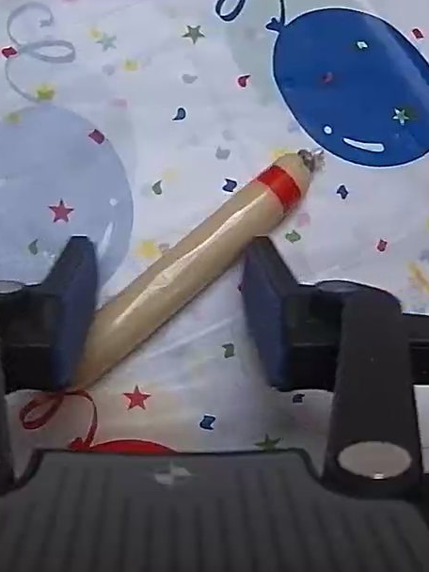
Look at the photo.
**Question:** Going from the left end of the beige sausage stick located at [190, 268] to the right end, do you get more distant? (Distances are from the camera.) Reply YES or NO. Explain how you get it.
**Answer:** Ends: right [315, 153]; left [63, 379]
Axis, left to right (right, down, forward): x=0.72, y=-0.67, z=0.16
Result: YES

